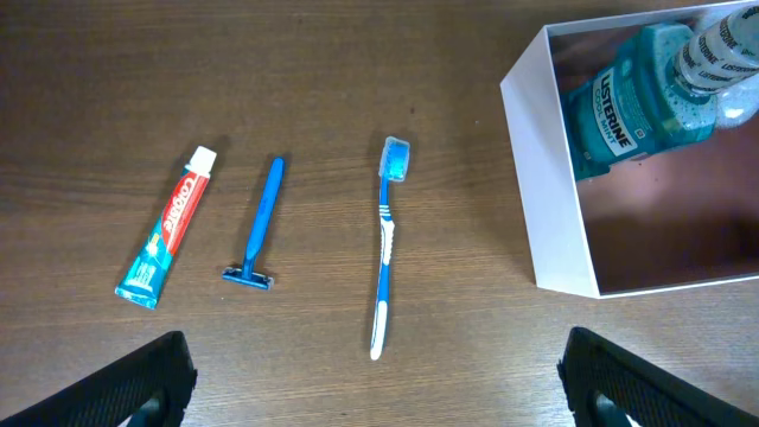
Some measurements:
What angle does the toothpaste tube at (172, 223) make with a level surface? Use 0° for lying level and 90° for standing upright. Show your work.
Ends: lower (132, 303); upper (208, 149)
Axis, upper to lower (right, down, forward): (-0.42, 0.90, -0.06)
Up: (0.01, -0.12, -0.99)
Result: 3 deg
